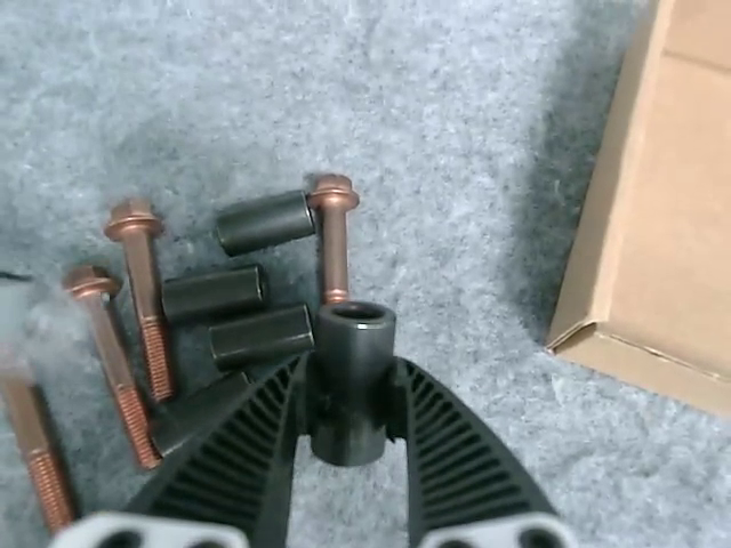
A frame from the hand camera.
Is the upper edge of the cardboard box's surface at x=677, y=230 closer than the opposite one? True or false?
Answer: false
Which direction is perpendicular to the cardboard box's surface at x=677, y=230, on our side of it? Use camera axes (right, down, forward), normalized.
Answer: (-0.02, -0.35, -0.94)
